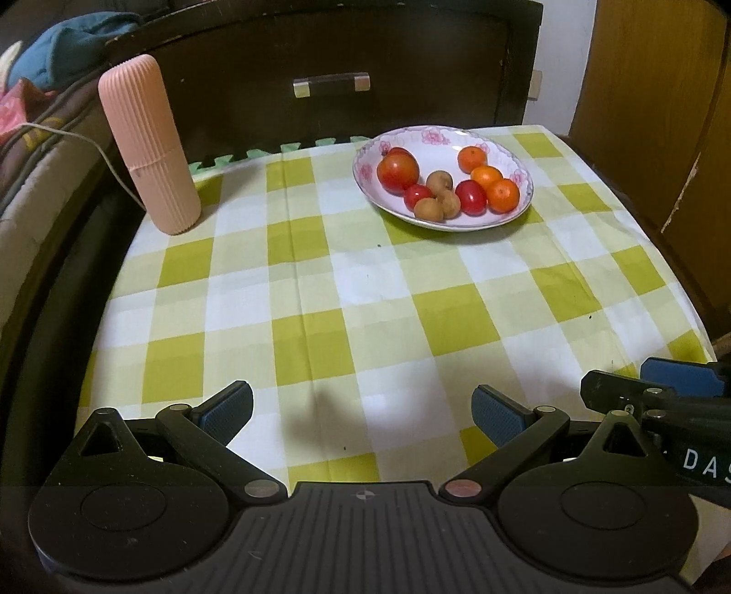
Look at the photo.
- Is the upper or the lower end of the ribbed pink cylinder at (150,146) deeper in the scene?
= lower
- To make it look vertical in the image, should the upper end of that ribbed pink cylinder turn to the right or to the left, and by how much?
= turn it 20 degrees right
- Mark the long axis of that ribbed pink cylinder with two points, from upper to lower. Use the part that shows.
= (124,62) and (184,230)
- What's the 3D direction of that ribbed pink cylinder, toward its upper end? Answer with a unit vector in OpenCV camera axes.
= [0.01, -0.60, -0.80]
